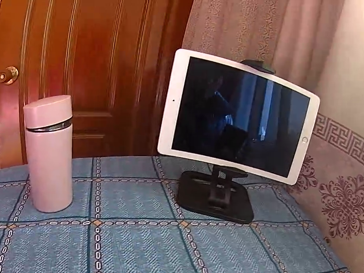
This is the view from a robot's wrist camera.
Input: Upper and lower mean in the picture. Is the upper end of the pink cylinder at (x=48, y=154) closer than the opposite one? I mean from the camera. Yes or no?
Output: yes
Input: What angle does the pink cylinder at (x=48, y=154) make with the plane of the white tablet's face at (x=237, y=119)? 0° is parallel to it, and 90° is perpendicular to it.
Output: 10°
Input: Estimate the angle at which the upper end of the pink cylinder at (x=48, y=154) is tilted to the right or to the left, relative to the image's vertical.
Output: left by 1°
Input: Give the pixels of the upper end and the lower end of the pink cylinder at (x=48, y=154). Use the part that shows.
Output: (x=49, y=96) and (x=51, y=212)
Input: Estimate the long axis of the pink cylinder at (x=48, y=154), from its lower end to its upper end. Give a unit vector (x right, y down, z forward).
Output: x=0.24, y=-0.93, z=-0.27
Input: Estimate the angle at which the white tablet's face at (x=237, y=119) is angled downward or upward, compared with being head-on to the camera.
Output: down by 3°
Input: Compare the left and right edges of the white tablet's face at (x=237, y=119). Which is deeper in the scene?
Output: right
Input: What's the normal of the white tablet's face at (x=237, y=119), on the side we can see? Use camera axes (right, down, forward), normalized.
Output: x=0.07, y=0.12, z=-0.99
